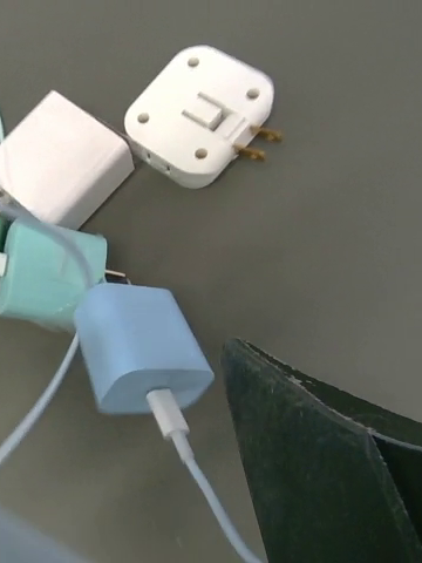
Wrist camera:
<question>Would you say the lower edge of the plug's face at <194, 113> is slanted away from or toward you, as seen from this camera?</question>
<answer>toward me</answer>
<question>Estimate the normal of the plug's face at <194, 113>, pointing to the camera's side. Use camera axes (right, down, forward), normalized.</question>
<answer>(0.04, -0.27, -0.96)</answer>
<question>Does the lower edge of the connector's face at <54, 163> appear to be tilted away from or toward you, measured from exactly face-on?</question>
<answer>toward me</answer>
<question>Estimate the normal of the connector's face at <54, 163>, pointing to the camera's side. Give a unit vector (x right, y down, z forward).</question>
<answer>(0.06, -0.28, -0.96)</answer>
